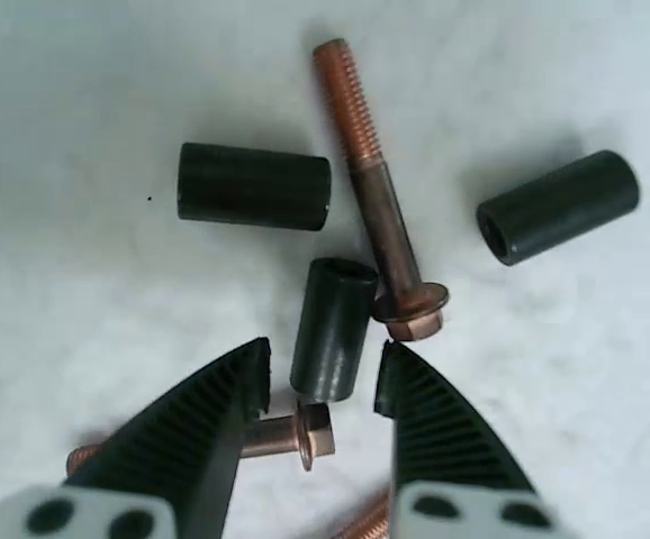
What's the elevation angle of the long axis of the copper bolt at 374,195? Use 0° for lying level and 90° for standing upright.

6°

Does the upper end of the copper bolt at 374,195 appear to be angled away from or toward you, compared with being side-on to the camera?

Toward

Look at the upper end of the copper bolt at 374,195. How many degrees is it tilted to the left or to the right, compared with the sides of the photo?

18° left

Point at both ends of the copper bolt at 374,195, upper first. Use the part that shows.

326,42 and 420,339

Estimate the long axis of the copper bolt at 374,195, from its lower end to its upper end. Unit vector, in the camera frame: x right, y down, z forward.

x=-0.32, y=-0.91, z=-0.27

